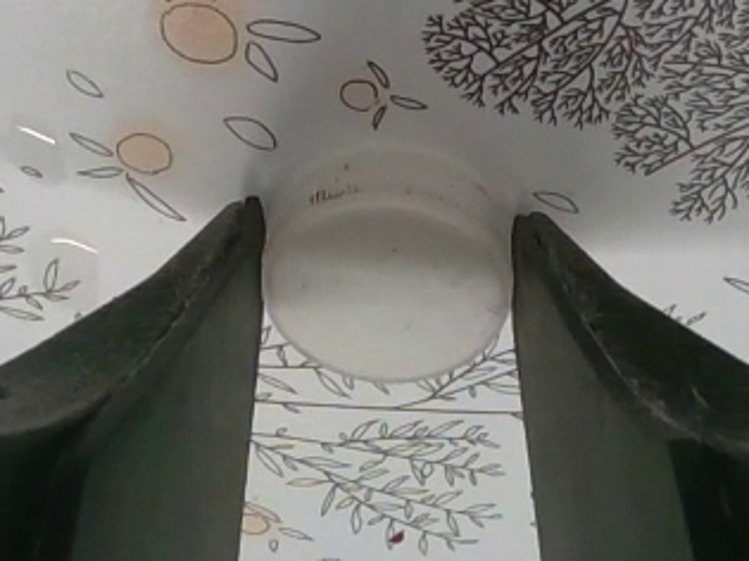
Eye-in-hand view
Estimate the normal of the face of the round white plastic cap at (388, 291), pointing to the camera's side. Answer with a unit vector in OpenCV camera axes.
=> x=-0.03, y=0.62, z=-0.79
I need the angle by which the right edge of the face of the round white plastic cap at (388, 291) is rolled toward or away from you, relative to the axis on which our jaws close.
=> 0°
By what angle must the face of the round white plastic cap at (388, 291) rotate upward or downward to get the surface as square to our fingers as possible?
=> turn it 22° down
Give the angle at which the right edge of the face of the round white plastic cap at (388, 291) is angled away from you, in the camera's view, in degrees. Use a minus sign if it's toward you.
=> -1
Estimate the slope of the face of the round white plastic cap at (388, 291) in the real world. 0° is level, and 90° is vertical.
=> 6°
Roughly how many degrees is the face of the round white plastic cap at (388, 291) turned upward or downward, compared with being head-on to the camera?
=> 39° down
